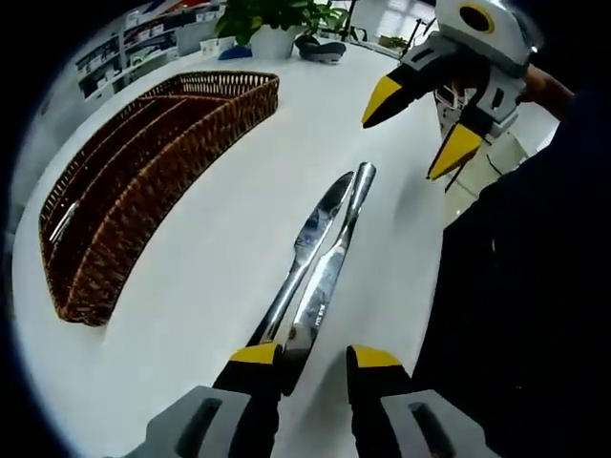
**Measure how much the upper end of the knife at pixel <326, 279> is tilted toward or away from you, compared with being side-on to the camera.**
Away by 29 degrees

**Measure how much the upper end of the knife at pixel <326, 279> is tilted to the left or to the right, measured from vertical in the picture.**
Right by 22 degrees

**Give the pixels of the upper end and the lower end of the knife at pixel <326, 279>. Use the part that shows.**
<369, 163> and <278, 392>

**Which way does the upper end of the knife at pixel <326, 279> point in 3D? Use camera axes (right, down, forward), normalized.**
[0.39, -0.77, 0.50]

